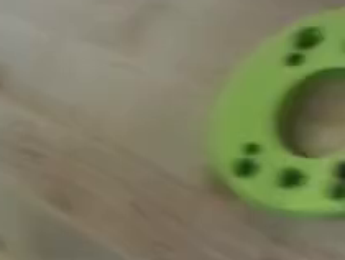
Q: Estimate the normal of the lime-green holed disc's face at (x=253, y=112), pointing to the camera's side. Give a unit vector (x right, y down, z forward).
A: (-0.44, -0.13, -0.89)
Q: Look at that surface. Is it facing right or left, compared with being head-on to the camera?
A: left
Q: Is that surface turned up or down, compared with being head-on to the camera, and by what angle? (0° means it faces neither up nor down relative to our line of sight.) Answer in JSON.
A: {"direction": "up", "degrees": 9}
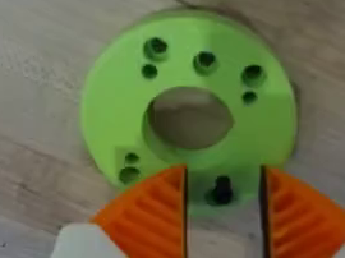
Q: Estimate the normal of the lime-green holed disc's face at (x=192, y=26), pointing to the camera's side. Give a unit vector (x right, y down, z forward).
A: (-0.10, 0.43, -0.90)
